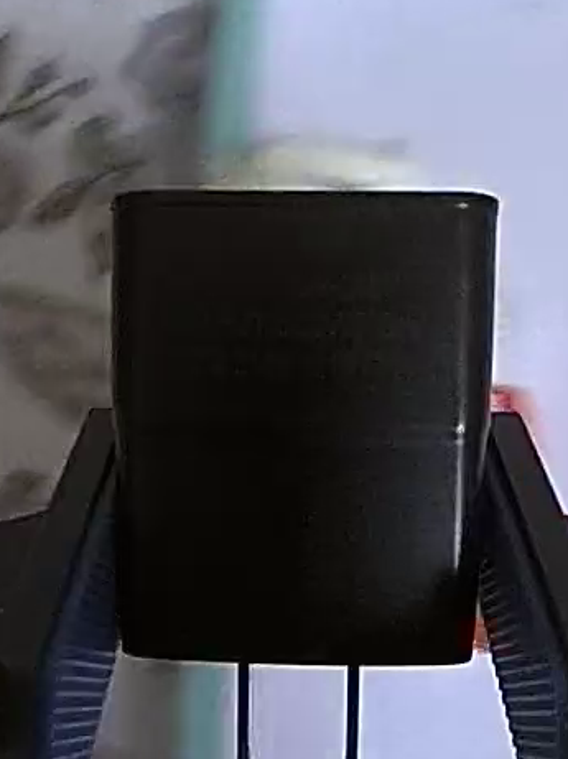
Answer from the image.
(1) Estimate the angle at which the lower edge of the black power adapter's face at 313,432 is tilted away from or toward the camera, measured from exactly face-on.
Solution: Away by 7 deg.
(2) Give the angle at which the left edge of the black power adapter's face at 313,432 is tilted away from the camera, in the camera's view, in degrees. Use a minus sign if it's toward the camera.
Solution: 2
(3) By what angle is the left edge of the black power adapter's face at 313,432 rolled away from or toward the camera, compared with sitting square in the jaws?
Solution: Away by 3 deg.
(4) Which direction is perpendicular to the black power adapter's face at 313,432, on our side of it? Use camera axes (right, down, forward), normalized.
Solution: [-0.06, 0.07, -1.00]
